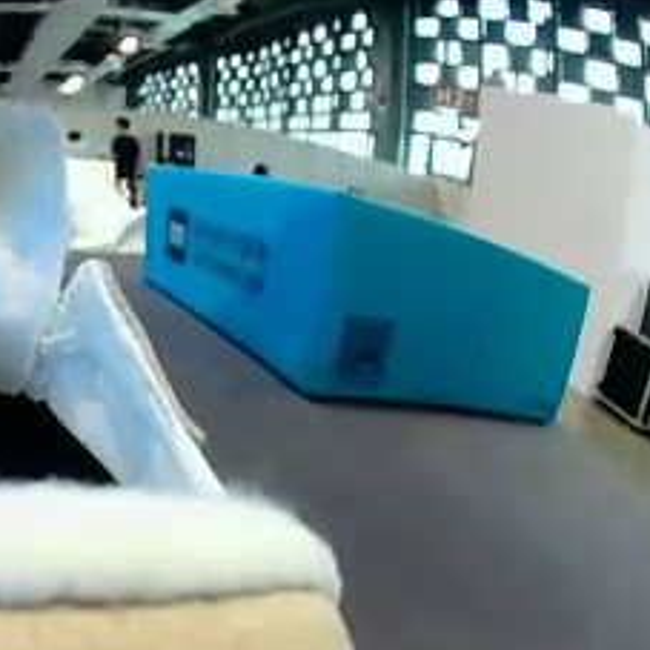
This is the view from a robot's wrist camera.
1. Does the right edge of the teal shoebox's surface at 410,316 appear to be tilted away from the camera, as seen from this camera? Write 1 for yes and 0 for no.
1
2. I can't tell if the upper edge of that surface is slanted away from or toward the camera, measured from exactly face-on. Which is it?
Toward the camera
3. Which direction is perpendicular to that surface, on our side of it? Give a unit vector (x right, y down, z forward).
(0.53, 0.29, -0.80)
